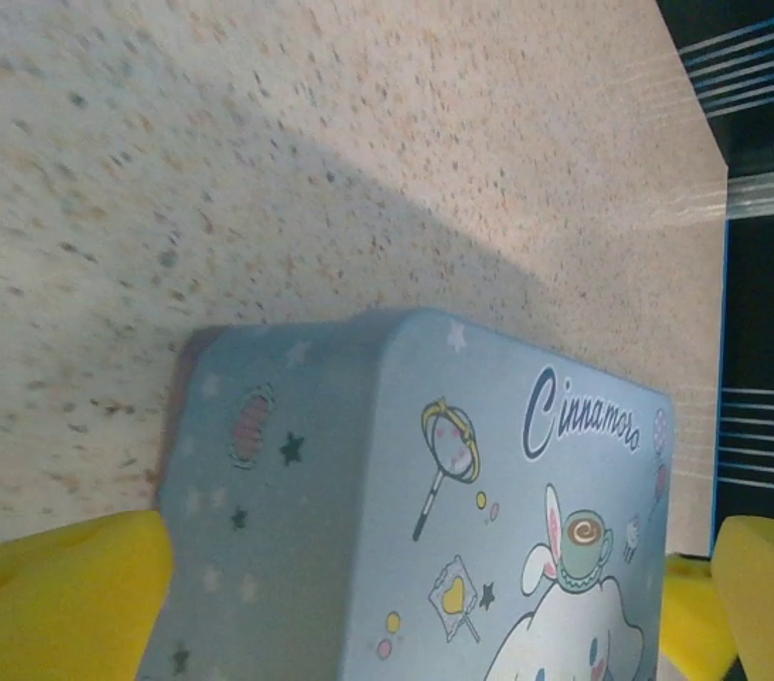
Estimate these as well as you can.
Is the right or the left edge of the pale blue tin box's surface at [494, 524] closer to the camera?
the left edge

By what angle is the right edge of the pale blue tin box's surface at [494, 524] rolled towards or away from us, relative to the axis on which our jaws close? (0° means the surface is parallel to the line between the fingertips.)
52 degrees away from us

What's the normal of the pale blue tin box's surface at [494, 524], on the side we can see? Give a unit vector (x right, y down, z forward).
x=0.72, y=0.01, z=-0.70

